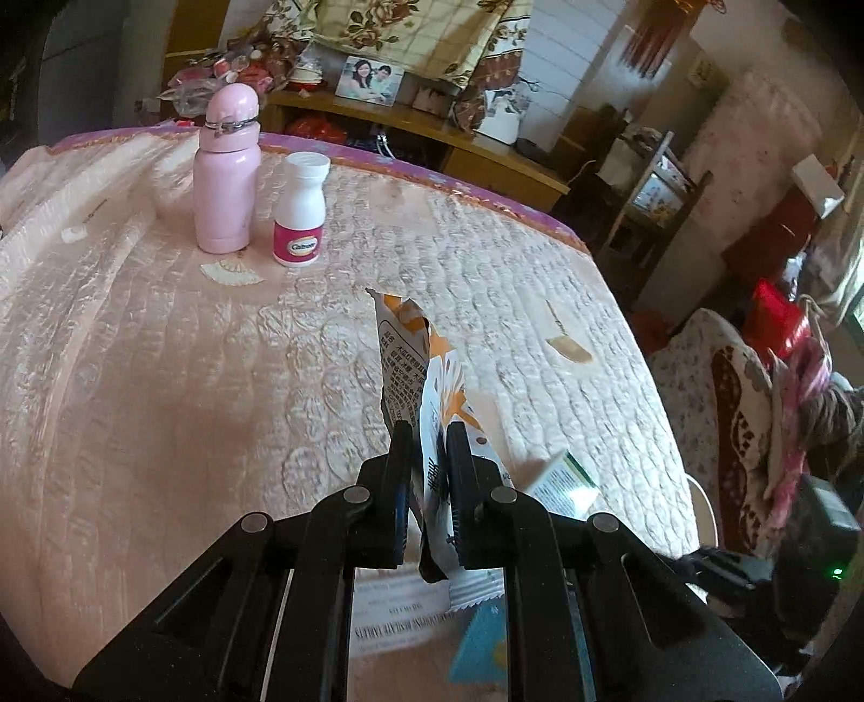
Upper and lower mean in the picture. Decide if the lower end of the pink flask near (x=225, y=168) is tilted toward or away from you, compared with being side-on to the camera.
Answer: Away.
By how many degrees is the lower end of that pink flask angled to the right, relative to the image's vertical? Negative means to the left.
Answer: -4
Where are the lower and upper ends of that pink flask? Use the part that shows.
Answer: (x=223, y=254) and (x=236, y=83)
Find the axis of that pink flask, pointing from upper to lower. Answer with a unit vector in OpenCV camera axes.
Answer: x=-0.32, y=0.68, z=0.66
